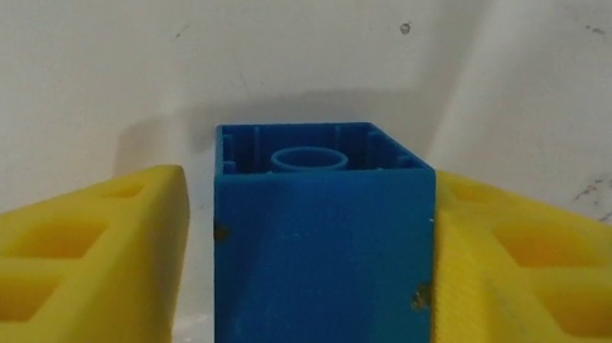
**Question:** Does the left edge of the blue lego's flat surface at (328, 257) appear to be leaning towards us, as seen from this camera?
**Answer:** yes

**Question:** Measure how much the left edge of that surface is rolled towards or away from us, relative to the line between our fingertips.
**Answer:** 10° towards

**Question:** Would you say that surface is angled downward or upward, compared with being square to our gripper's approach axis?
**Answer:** up

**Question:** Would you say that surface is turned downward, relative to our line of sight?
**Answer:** yes

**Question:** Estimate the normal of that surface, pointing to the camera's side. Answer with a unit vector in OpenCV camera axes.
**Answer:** [0.19, 0.26, -0.95]

